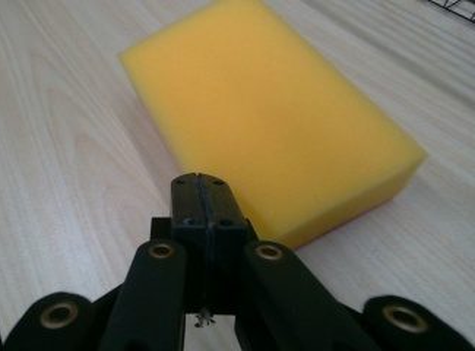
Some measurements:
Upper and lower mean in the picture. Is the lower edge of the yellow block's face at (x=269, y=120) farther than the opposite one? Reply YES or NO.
NO
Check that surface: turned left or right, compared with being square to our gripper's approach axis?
left
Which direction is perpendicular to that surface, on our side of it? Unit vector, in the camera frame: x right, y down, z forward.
x=-0.03, y=-0.41, z=-0.91
